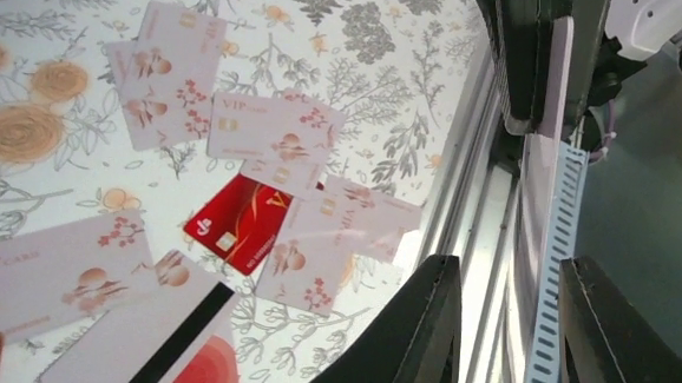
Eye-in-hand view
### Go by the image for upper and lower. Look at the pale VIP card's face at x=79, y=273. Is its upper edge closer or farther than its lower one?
Farther

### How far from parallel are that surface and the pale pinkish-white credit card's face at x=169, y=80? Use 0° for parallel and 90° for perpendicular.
1 degree

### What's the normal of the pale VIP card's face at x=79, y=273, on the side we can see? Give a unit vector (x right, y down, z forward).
(0.32, -0.31, -0.89)

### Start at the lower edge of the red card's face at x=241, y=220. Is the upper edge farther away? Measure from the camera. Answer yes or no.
Yes

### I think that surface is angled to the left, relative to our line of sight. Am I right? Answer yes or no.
No

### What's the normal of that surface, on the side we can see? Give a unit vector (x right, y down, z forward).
(0.31, -0.32, -0.89)

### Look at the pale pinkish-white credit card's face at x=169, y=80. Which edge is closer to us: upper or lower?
Lower

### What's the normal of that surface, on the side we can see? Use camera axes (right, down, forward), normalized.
(0.31, -0.31, -0.90)

